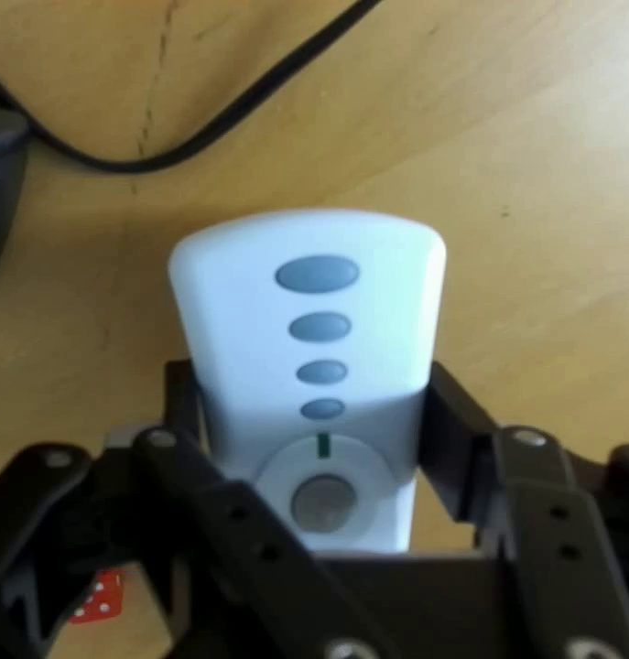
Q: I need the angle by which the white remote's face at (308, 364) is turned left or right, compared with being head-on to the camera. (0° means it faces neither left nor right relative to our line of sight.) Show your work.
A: Normal (right, down, forward): [0.16, 0.24, -0.96]
Result: Right by 9°.
